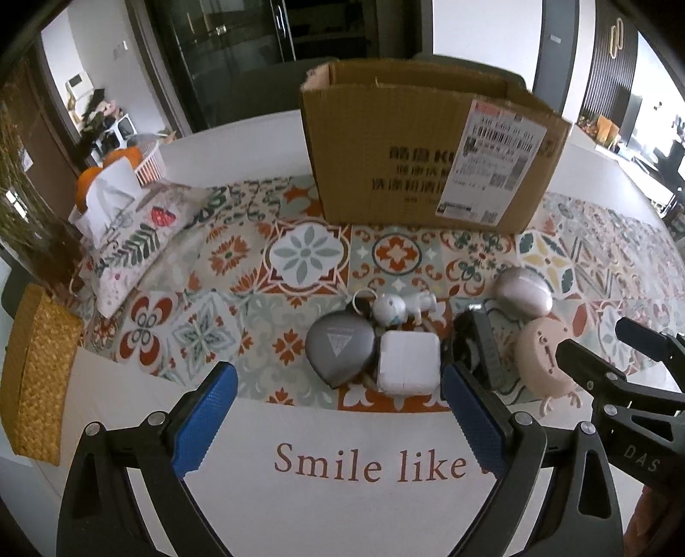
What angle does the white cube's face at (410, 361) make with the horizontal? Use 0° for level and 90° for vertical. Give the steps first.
Normal (right, down, forward): (-0.08, -0.55, -0.83)
Up: (-0.10, -0.55, -0.83)
Result: 1°
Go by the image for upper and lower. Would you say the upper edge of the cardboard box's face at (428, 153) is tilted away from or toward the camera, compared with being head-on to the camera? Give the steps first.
Normal (right, down, forward): (-0.14, 0.83, -0.54)
Result: toward the camera
